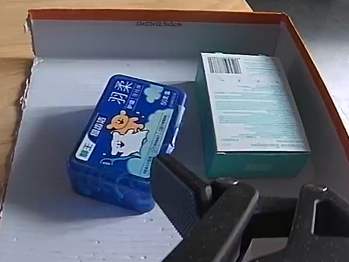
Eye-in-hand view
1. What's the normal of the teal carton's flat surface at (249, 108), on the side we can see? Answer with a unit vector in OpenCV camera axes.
[0.12, -0.65, -0.75]
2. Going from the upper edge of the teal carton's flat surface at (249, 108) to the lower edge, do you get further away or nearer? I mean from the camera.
Nearer
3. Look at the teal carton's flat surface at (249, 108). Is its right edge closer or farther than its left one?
Farther
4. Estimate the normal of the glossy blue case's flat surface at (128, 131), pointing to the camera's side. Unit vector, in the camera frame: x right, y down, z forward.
[0.10, -0.64, -0.76]
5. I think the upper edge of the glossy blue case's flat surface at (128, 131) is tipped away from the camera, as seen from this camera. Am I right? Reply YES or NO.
YES
